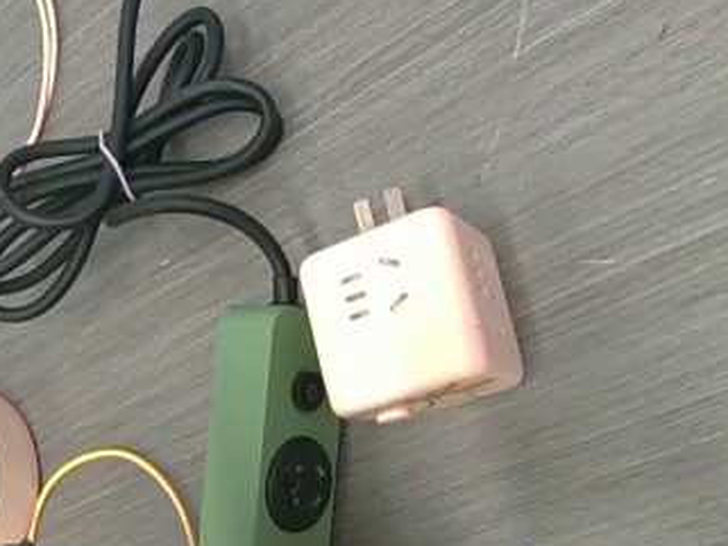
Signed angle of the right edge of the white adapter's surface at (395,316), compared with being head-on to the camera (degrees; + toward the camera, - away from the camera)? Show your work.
Normal (right, down, forward): x=-0.43, y=-0.17, z=-0.89
Result: 23
